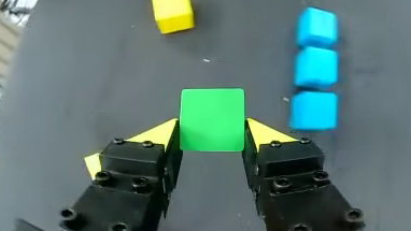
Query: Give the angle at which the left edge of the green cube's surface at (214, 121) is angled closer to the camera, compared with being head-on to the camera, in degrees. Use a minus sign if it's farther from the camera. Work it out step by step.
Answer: Normal (right, down, forward): (-0.07, -0.06, -1.00)
Result: -2
